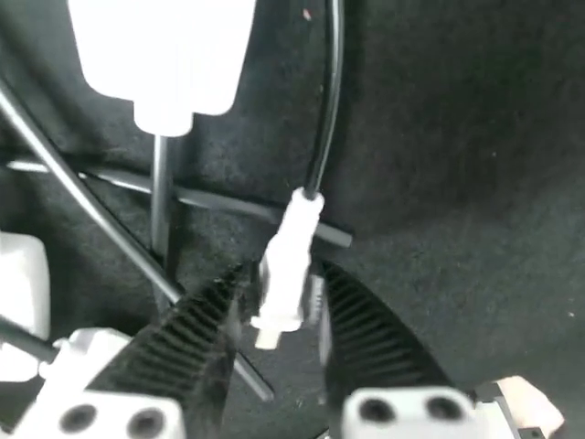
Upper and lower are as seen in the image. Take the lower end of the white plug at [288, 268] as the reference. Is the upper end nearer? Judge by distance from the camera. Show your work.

Ends: upper [303, 189]; lower [272, 351]
Axis, lower to upper (right, down, forward): (0.18, -0.95, -0.25)
Result: yes

